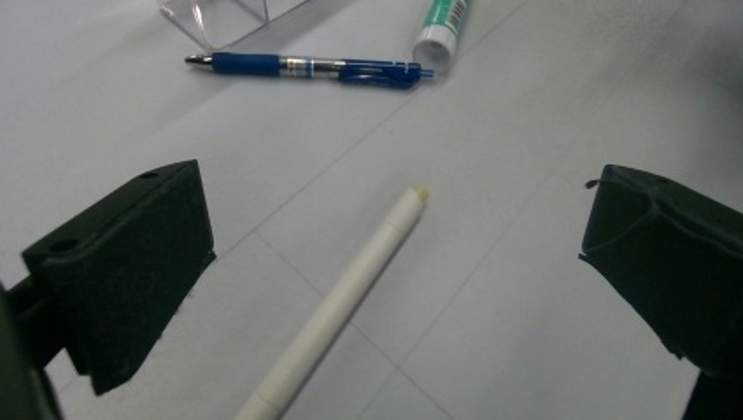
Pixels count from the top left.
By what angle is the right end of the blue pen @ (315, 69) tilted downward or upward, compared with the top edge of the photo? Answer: 5° down
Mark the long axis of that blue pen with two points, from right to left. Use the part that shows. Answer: (433, 78) and (186, 58)
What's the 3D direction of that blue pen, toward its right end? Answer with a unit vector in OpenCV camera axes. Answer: (0.99, 0.05, 0.10)
